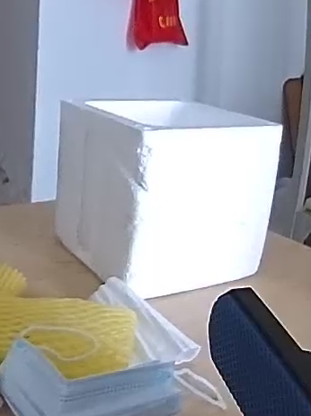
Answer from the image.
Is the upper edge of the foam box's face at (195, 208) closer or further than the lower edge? closer
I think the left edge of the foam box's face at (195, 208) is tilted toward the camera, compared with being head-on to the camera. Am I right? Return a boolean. true
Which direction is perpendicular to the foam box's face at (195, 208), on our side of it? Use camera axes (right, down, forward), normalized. (0.53, 0.33, -0.78)
